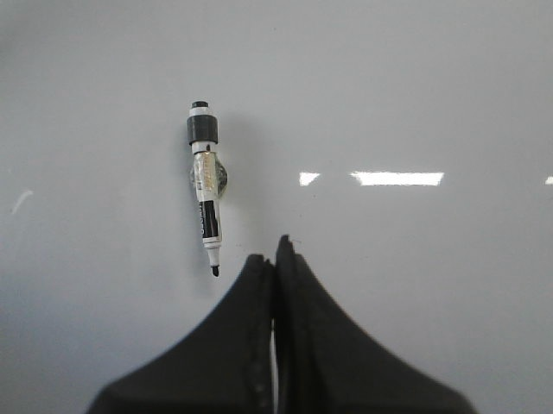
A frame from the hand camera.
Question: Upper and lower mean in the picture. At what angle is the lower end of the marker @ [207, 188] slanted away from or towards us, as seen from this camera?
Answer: towards by 5°

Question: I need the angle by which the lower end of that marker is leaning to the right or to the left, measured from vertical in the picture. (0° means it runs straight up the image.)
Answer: right by 5°

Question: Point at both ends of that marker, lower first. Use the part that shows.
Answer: [214, 275] and [199, 101]

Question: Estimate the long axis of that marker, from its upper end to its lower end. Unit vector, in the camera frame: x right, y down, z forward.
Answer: (0.10, 0.99, -0.02)

